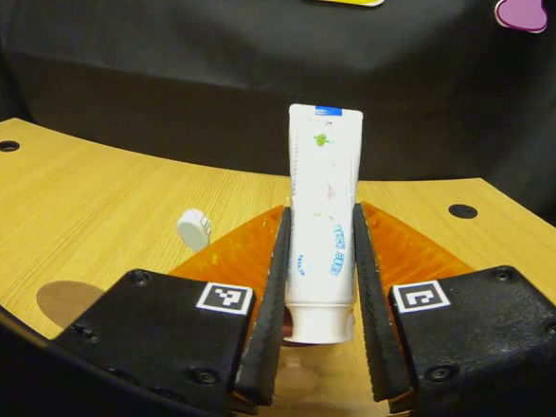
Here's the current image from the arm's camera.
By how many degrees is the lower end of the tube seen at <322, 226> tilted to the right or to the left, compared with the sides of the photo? left by 2°
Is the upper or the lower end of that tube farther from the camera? upper
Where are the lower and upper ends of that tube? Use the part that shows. <318, 343> and <326, 105>
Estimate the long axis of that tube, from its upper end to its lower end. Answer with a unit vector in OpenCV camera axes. [-0.09, 0.98, -0.18]
